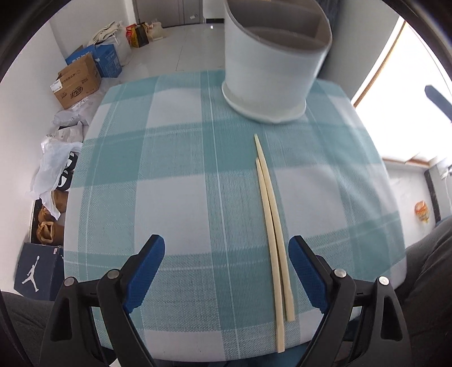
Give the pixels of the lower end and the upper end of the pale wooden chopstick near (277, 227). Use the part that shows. (290, 321) and (255, 134)
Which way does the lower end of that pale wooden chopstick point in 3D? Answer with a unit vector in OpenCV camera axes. [0.13, 0.91, -0.40]
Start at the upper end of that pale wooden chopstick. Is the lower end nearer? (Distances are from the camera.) Yes.
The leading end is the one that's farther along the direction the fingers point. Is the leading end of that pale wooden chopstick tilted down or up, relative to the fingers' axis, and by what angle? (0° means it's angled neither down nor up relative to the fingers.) 54° up.
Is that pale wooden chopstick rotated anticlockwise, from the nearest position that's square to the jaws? Yes.
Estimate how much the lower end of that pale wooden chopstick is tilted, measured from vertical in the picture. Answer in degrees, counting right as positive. 11
